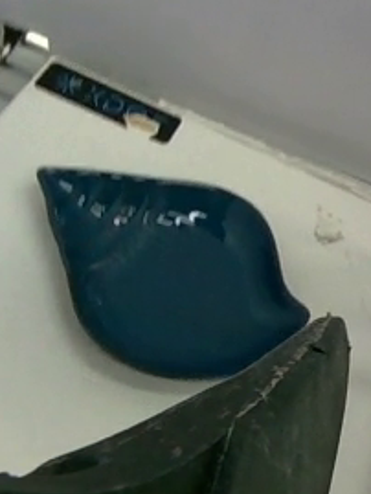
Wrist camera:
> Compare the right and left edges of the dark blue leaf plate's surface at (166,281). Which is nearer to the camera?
the left edge
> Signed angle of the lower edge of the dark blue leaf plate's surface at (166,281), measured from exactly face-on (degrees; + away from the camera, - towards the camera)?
-26
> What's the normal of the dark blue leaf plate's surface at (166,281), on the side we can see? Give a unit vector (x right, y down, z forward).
x=0.16, y=-0.48, z=-0.86
